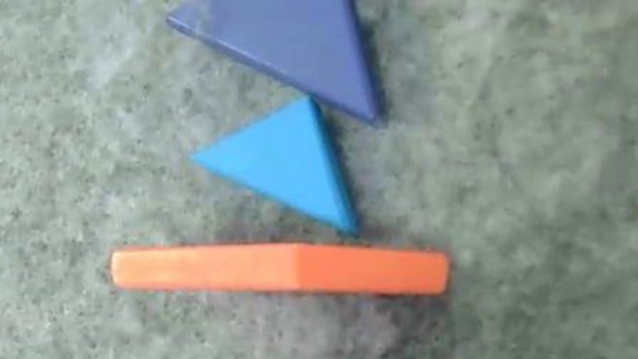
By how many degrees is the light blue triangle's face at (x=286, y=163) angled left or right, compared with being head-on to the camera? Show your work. Normal (right, down, forward): [-0.36, -0.26, -0.90]
Result: 25 degrees left
